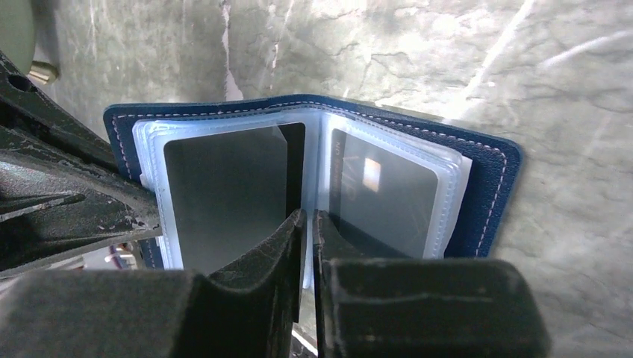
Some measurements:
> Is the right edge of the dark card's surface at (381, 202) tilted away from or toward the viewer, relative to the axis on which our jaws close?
Toward.
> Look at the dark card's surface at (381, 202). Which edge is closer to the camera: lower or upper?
Upper.
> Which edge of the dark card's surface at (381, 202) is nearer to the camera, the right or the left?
Right.
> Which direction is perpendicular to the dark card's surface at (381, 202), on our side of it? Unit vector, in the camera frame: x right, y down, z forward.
[-0.72, 0.18, -0.67]
